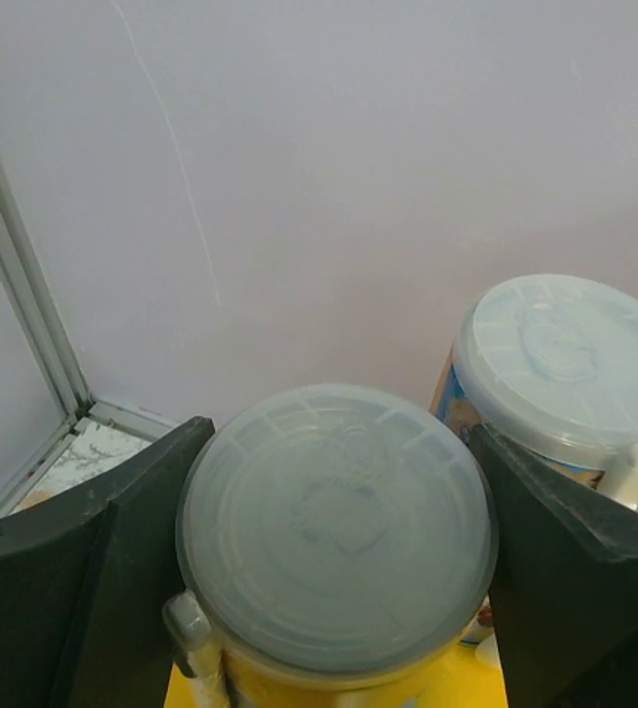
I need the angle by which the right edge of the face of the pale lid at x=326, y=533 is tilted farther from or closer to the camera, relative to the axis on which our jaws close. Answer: farther from the camera by 3°
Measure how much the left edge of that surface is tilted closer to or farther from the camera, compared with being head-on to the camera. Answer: closer to the camera by 2°
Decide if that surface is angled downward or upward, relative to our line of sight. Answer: upward
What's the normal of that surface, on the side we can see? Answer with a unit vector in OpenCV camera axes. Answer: x=0.02, y=-0.69, z=-0.72
